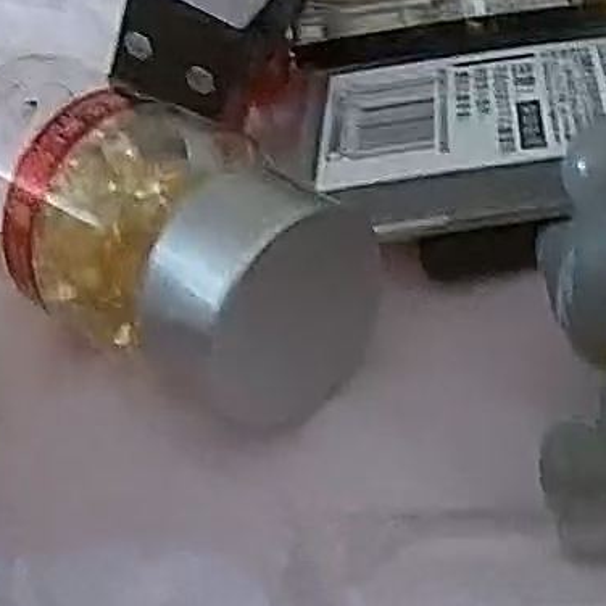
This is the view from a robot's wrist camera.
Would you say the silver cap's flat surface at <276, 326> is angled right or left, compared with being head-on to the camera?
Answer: Right.
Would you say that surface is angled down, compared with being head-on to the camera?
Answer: Yes.
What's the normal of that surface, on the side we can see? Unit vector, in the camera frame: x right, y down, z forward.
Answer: (0.67, 0.39, -0.64)
